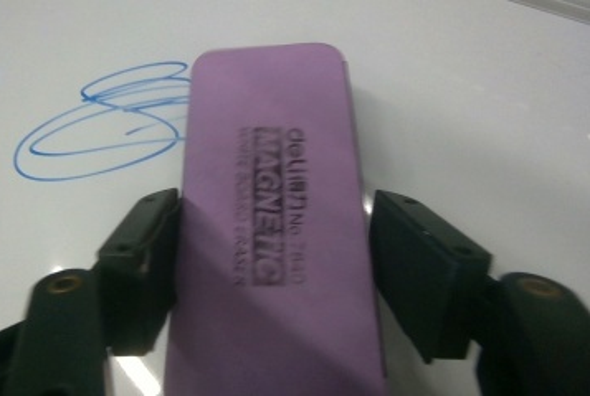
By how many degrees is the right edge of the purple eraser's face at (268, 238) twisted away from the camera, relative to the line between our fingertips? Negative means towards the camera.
-8
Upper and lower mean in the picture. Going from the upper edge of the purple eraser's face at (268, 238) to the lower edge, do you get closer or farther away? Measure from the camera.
closer
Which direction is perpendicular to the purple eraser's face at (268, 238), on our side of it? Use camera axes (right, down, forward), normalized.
[0.02, -0.35, -0.94]
